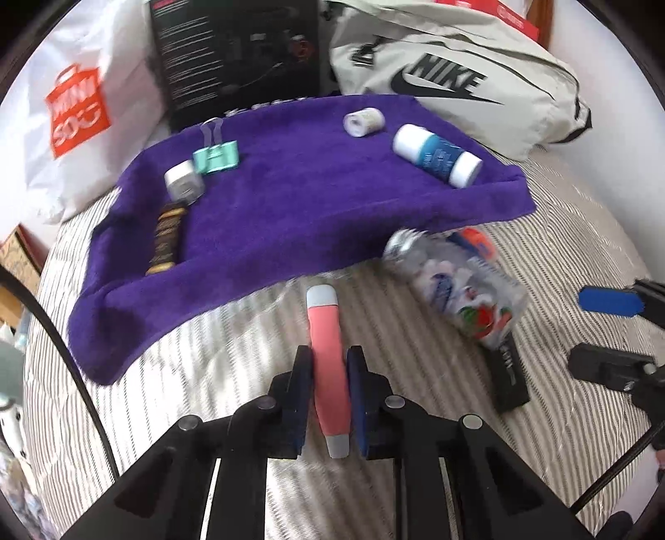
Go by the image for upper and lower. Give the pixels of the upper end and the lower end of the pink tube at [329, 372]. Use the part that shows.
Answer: [319, 284] and [339, 458]
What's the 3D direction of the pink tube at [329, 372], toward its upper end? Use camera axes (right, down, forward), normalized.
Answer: [-0.12, -0.84, 0.52]
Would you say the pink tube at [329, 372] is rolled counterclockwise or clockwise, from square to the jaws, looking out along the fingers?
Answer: Counterclockwise
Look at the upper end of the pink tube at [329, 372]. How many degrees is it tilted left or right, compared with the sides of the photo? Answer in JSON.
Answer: {"direction": "left", "degrees": 7}
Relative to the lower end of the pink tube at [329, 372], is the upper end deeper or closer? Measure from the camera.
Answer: Deeper
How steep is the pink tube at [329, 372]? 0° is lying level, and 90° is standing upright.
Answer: 1°
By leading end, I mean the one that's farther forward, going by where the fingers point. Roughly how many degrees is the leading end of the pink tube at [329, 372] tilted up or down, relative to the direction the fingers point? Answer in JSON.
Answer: {"direction": "up", "degrees": 47}
